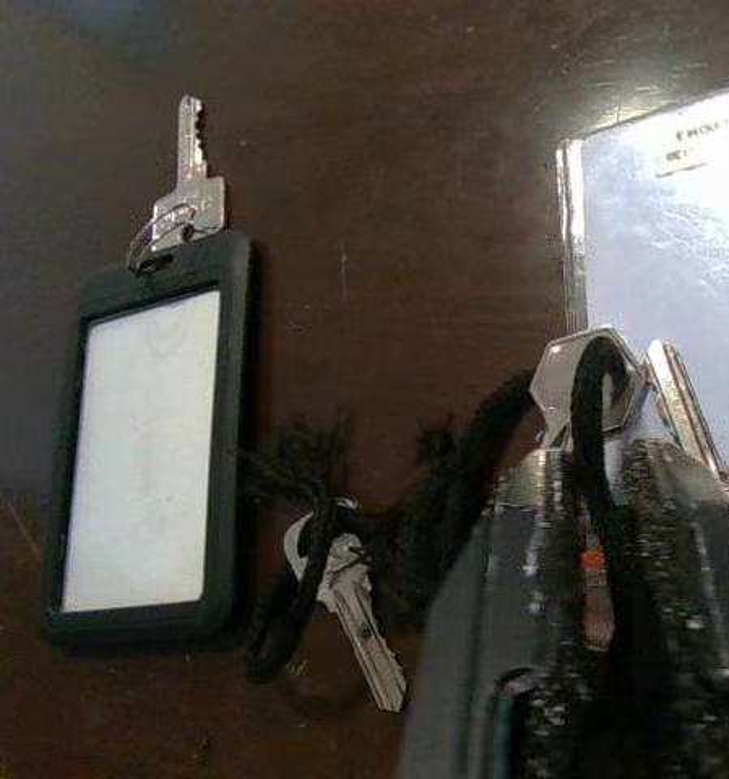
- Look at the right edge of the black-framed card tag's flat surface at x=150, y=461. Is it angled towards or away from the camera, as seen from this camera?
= towards
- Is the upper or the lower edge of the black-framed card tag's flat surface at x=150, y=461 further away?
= upper
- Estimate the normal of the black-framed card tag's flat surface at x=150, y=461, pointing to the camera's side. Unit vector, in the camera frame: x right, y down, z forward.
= [-0.60, -0.22, -0.77]
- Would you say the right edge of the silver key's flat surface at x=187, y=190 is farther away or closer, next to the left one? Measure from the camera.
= closer
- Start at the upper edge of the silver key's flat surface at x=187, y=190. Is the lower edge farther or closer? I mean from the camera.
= closer
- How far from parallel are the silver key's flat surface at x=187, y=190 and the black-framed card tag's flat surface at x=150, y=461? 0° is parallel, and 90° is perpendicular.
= 3 degrees
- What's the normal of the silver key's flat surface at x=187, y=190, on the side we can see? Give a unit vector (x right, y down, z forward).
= [-0.56, -0.25, -0.79]
